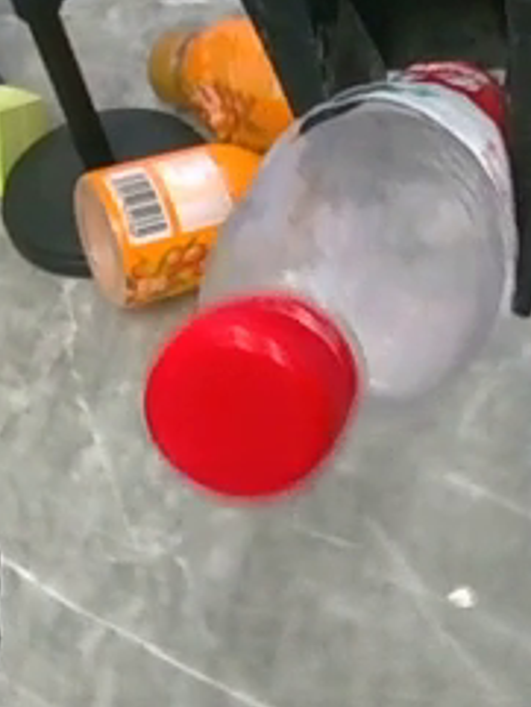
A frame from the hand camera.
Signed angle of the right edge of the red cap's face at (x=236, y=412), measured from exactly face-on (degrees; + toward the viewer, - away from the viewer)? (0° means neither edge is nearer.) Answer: 18
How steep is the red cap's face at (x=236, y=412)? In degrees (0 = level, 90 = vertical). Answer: 58°.
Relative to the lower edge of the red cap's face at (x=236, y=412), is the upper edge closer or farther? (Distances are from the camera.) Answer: Closer.
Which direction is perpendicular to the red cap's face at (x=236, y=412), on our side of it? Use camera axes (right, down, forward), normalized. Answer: x=-0.26, y=0.34, z=-0.90
